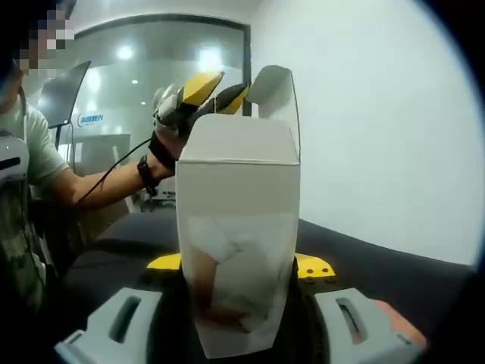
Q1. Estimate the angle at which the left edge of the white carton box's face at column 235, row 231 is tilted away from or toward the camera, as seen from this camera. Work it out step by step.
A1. Normal (right, down, forward): x=0.15, y=0.01, z=-0.99
Result: 6° toward the camera

